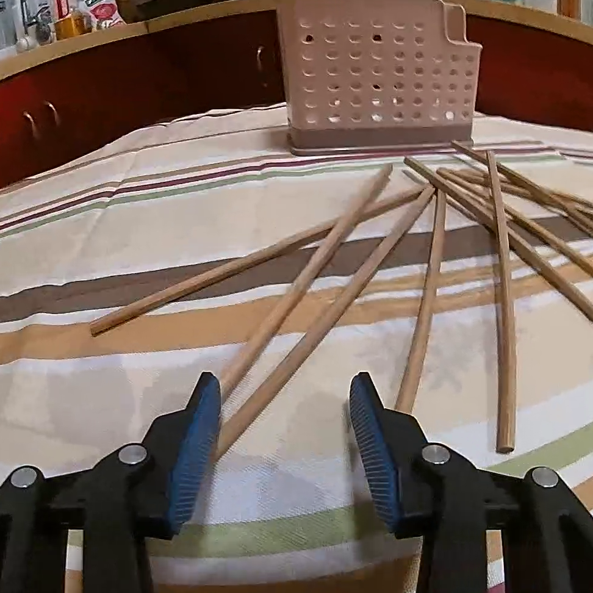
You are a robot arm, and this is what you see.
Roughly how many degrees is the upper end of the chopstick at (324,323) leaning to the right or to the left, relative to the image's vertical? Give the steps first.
Ends: upper (432,187); lower (211,454)
Result: 40 degrees right
